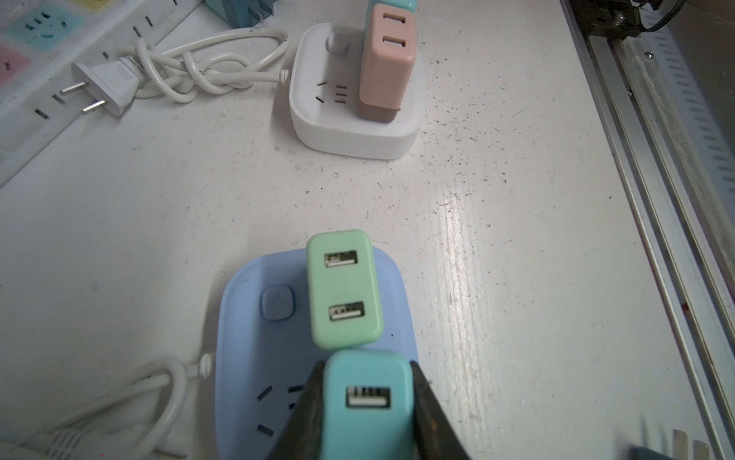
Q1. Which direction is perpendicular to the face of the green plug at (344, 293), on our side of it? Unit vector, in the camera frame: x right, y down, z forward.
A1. (0.11, -0.33, -0.94)

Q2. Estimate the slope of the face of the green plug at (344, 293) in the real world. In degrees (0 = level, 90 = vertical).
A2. 1°.

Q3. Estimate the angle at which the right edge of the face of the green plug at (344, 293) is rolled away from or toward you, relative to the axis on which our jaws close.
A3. 5° away.

